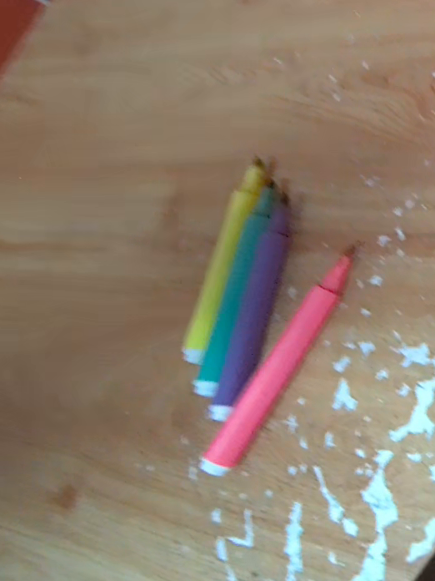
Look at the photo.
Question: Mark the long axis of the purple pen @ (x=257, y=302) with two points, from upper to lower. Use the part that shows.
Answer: (x=289, y=195) and (x=223, y=420)

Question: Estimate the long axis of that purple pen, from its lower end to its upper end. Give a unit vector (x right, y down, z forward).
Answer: x=0.23, y=-0.94, z=0.25

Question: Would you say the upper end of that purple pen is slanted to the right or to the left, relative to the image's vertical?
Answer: right

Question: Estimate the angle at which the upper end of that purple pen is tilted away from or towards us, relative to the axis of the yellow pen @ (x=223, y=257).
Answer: 0 degrees

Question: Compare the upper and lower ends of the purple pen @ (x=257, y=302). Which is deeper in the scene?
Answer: upper

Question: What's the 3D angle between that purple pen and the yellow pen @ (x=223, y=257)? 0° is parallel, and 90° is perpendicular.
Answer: 0 degrees

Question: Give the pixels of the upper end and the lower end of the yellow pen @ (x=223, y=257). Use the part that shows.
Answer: (x=256, y=158) and (x=187, y=363)

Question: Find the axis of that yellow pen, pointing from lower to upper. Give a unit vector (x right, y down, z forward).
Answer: x=0.24, y=-0.94, z=0.24

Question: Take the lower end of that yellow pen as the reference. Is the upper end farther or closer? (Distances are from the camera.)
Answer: farther

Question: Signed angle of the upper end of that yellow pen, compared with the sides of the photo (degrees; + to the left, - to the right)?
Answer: -19

